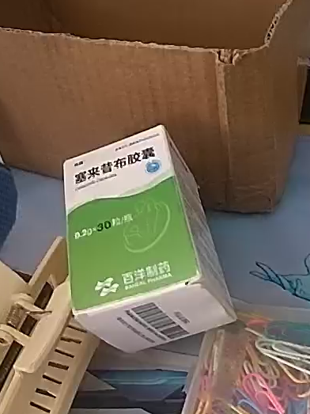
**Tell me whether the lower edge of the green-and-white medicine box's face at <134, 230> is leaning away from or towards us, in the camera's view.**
Towards

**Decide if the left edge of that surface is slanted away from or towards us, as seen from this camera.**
Away

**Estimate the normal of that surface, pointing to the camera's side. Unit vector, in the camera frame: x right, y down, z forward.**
(-0.35, -0.52, -0.78)

